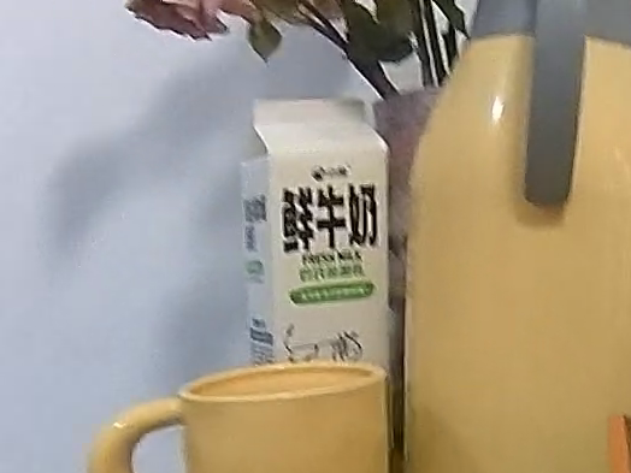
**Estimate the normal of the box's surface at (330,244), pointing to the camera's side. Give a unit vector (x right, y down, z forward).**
x=0.25, y=-0.05, z=-0.97

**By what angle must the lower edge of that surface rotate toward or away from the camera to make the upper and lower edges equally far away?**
Turn it 2 degrees away from the camera.

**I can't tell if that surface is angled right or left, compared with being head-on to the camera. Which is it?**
Right.

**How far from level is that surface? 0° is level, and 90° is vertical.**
87 degrees.

